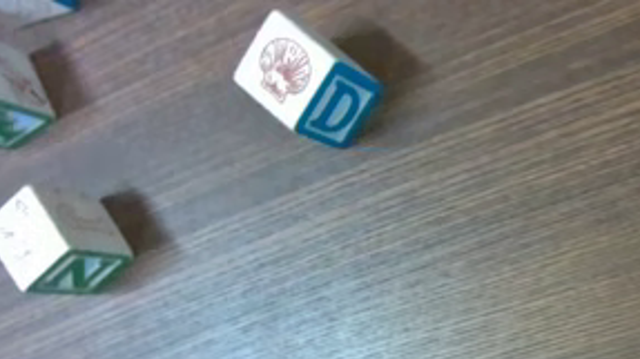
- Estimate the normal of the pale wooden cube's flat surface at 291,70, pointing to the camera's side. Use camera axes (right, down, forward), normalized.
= (-0.58, -0.15, -0.80)
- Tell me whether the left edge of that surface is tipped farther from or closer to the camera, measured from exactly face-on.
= Farther from the camera.
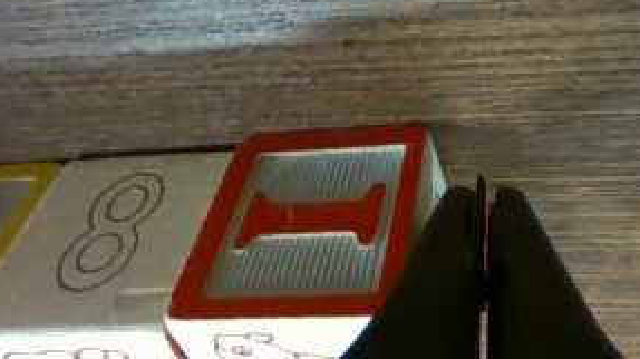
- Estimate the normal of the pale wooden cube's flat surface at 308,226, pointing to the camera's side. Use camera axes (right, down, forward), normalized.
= (-0.31, -0.61, -0.73)
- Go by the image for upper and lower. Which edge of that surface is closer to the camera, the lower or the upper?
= The lower edge.
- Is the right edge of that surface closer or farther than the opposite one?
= Closer.
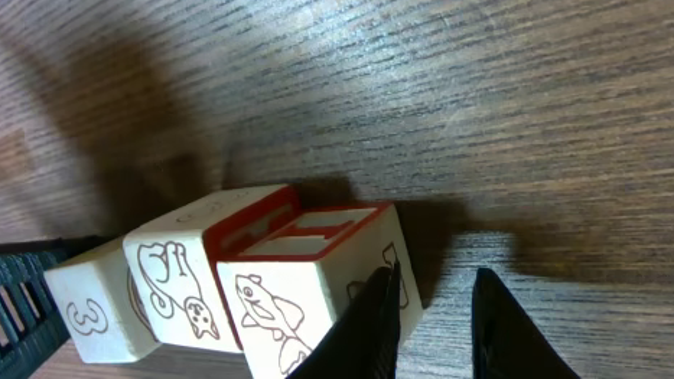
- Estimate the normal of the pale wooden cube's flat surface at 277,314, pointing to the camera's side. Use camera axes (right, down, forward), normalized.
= (-0.56, 0.31, -0.77)
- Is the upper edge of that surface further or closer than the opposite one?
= Closer.
